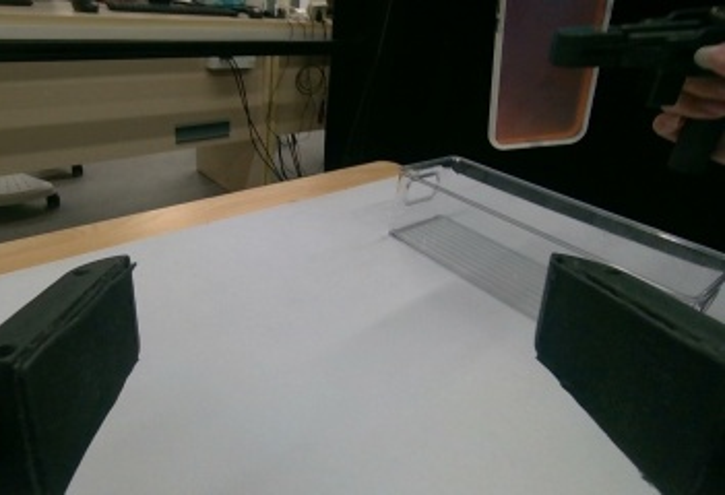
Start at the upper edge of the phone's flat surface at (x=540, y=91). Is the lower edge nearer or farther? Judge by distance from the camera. farther
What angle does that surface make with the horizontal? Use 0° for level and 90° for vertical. 86°
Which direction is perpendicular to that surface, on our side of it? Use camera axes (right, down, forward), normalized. (0.06, 0.43, -0.90)
